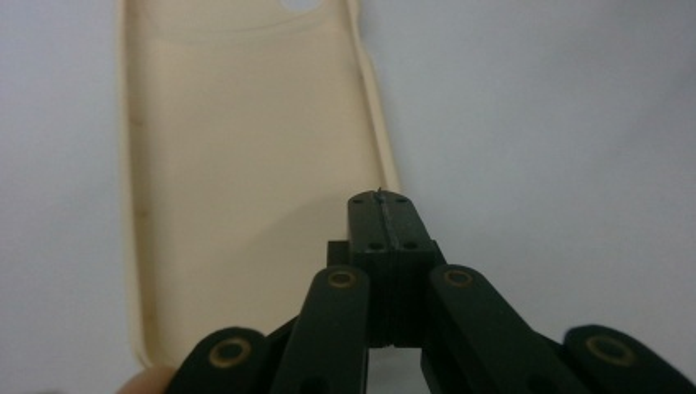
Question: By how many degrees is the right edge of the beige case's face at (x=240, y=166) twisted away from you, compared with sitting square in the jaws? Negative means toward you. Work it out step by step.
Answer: Normal (right, down, forward): (0.06, -0.25, -0.97)
Line between the fingertips: (1.00, 0.00, 0.00)
Result: 3

